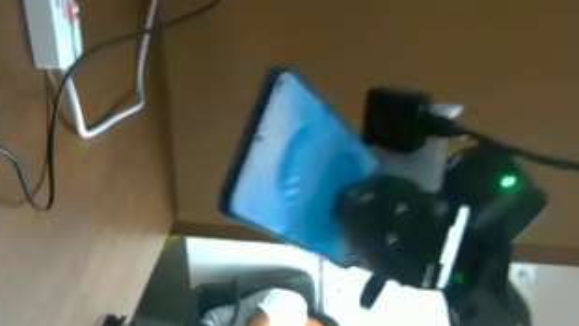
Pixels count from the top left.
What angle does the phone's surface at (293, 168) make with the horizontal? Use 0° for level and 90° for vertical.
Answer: 30 deg
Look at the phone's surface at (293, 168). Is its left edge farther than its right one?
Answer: nope
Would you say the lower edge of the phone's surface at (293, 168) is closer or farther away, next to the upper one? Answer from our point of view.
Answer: farther away
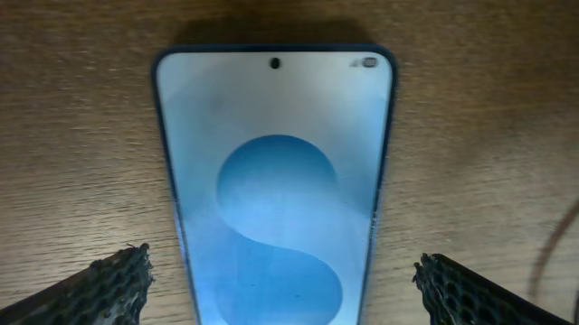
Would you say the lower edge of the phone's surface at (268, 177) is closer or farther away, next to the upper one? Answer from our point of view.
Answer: farther away
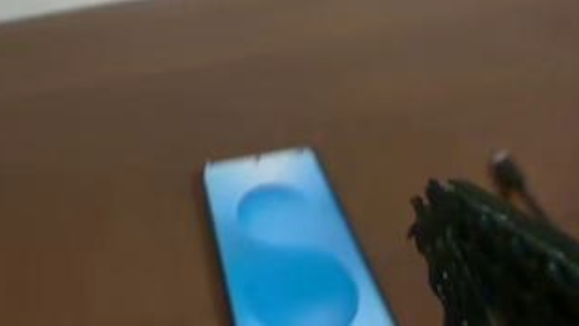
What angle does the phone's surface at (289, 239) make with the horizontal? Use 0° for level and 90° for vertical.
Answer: 3 deg
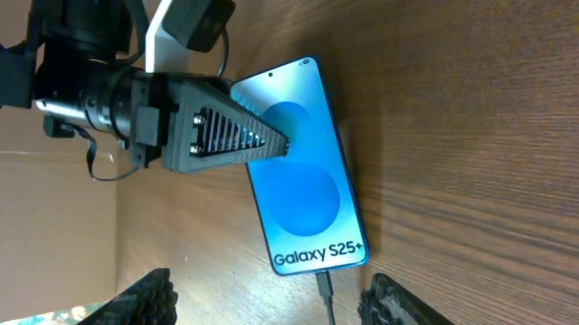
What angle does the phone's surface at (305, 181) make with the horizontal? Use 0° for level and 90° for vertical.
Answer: 33 deg
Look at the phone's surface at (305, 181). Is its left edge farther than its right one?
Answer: yep
